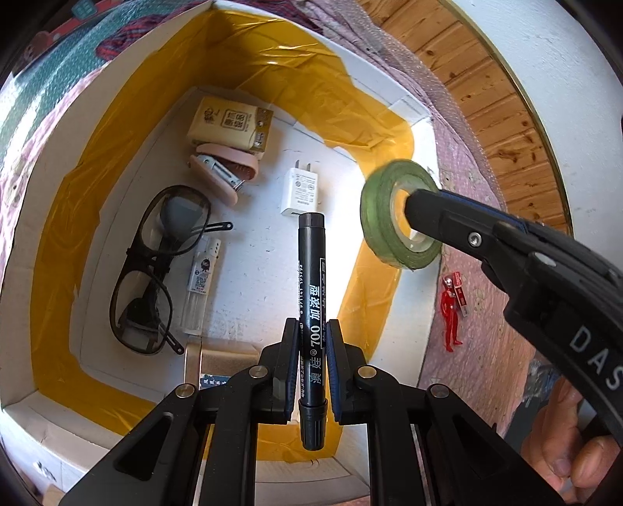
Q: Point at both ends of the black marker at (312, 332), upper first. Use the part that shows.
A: (311, 212) and (314, 450)
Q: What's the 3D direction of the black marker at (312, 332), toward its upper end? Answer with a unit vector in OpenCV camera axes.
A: [-0.01, -0.98, 0.18]
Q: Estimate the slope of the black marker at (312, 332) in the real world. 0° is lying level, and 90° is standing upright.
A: 1 degree
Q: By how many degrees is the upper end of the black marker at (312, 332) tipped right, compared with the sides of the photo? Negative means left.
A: -1
